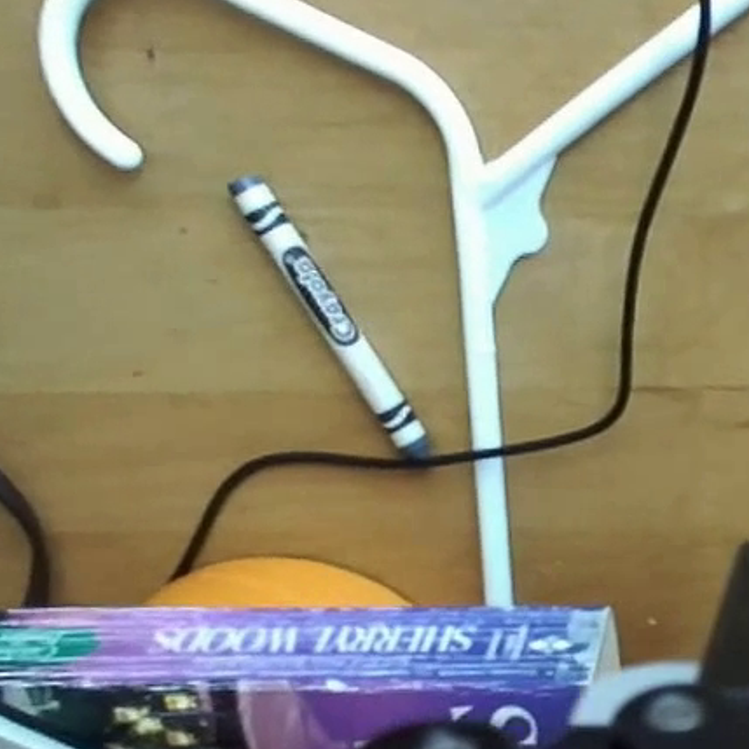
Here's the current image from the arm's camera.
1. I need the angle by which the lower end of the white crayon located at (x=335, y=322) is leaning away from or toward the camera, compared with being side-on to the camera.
0°
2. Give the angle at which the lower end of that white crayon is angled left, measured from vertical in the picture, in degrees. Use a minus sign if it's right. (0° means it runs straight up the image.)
-33
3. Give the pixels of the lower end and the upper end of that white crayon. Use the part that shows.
(x=422, y=457) and (x=241, y=177)
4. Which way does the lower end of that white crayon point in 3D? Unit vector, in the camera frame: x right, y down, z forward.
x=0.51, y=0.86, z=0.05
